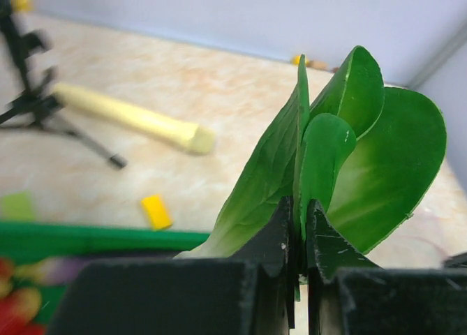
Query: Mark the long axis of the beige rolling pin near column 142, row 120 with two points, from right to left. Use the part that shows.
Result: column 213, row 144 and column 52, row 89
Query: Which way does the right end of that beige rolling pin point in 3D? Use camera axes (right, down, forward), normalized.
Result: (0.95, 0.32, -0.03)
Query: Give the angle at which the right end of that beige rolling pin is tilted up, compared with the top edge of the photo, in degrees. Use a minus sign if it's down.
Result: -19
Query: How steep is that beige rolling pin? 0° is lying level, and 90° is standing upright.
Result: 6 deg
